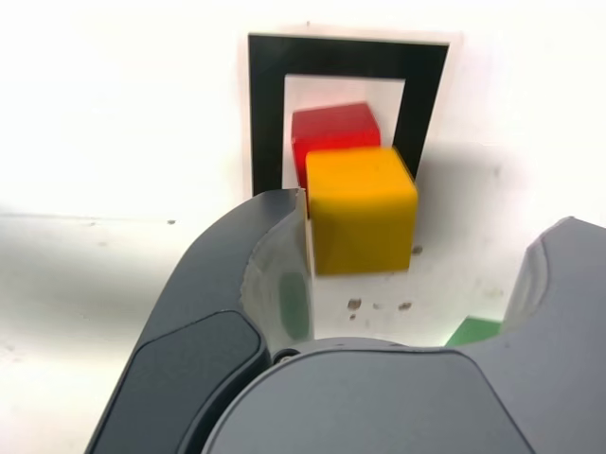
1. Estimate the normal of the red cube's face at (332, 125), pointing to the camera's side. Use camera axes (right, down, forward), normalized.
[-0.14, -0.78, -0.61]
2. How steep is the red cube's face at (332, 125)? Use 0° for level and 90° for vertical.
88 degrees.
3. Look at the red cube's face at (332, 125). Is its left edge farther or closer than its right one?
Farther.
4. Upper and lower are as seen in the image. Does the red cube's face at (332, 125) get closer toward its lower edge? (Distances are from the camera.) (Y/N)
Y
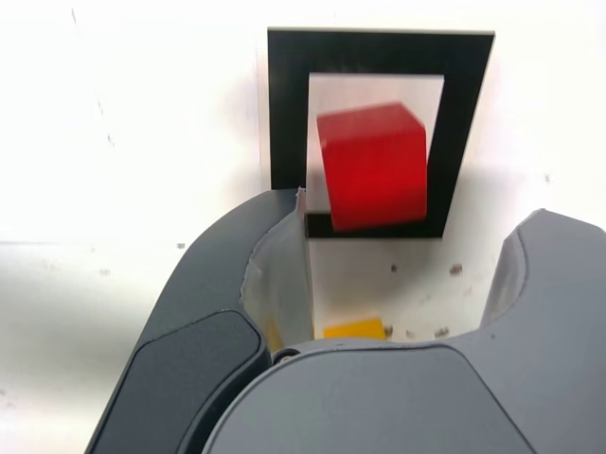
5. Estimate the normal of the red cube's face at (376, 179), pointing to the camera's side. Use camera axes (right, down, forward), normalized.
[0.00, 0.47, -0.89]
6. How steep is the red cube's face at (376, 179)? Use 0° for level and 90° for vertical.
4 degrees.
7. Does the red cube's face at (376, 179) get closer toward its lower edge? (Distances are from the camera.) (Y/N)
N
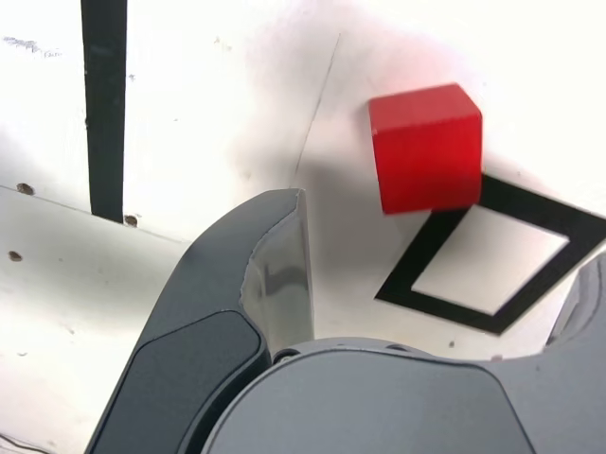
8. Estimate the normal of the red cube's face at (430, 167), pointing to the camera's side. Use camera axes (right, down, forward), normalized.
[-0.09, 0.55, -0.83]
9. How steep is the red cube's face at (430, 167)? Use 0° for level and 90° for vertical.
3 degrees.
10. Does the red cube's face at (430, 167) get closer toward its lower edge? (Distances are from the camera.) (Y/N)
N
